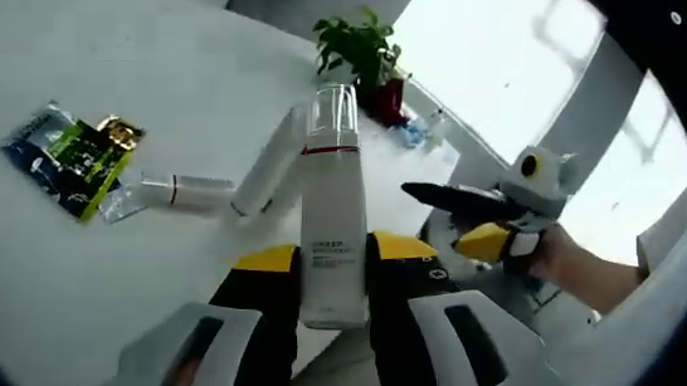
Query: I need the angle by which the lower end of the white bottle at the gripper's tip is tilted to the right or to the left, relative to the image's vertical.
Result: 0 degrees.
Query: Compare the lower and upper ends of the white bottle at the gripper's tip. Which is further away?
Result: The upper end.
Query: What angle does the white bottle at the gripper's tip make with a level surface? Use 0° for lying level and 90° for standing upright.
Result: 28 degrees.
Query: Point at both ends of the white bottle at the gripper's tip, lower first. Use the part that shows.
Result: (332,328) and (330,84)
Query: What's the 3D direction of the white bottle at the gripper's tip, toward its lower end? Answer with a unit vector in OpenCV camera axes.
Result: x=0.03, y=0.97, z=-0.25
